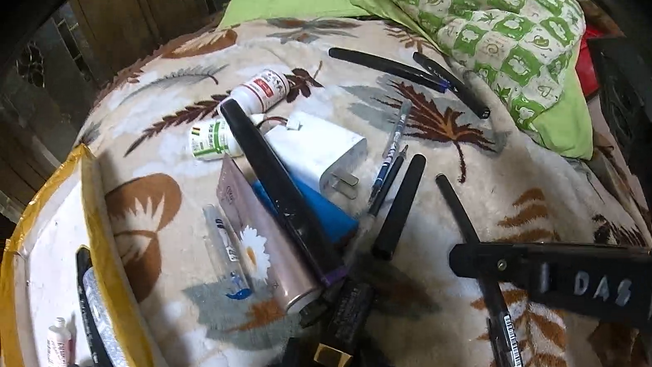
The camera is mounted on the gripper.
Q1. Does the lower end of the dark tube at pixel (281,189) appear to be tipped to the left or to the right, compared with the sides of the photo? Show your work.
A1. Ends: lower (337,281); upper (225,99)
Result: right

